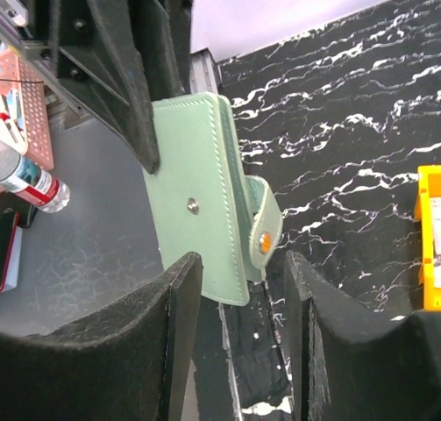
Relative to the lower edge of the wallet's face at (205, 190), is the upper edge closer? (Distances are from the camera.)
Yes.
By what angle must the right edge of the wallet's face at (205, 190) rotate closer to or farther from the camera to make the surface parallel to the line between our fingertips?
Turn it 43 degrees farther from the camera.
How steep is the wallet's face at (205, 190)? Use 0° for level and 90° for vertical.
50 degrees.
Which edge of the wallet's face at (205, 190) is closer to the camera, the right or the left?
The right edge.
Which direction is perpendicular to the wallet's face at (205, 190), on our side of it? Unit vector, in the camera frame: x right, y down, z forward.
x=-0.74, y=0.27, z=-0.62
